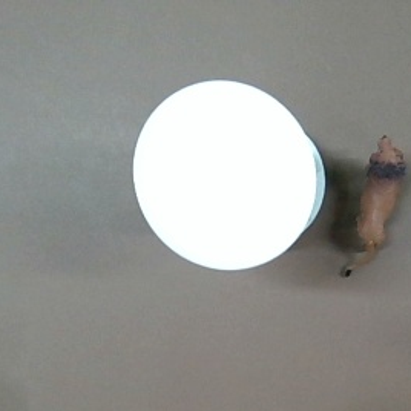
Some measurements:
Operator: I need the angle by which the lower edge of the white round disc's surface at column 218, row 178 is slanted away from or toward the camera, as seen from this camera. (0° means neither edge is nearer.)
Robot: 8 degrees toward
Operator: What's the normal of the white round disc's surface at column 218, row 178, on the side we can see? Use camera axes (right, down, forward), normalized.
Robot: x=-0.01, y=-0.09, z=-1.00
